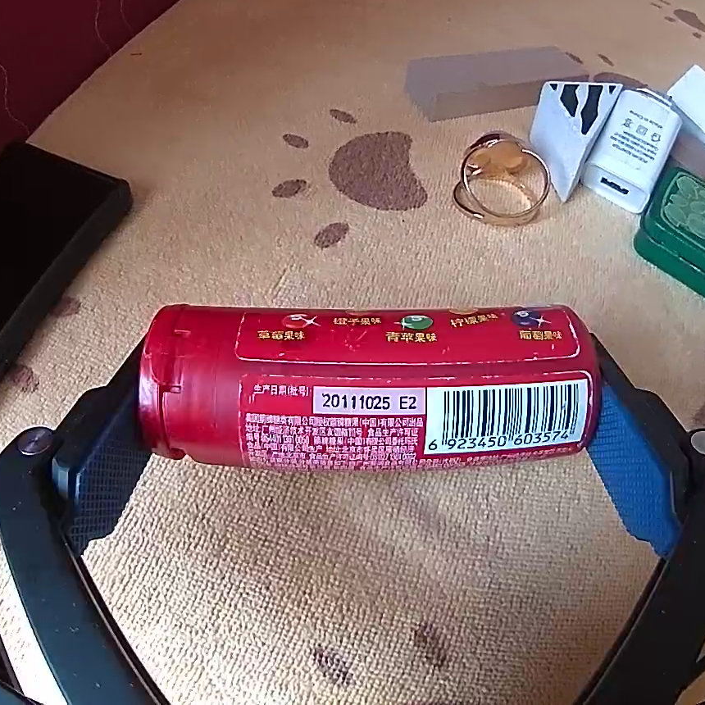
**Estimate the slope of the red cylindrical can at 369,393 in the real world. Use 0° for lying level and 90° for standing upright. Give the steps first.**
Ends: right 599,381; left 140,378
Axis, left to right (right, down, forward): x=1.00, y=0.02, z=0.00
Up: x=0.04, y=-0.45, z=-0.89
Result: 2 degrees

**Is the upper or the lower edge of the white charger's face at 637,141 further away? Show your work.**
Normal (right, down, forward): x=-0.23, y=-0.16, z=-0.96
Result: the upper edge

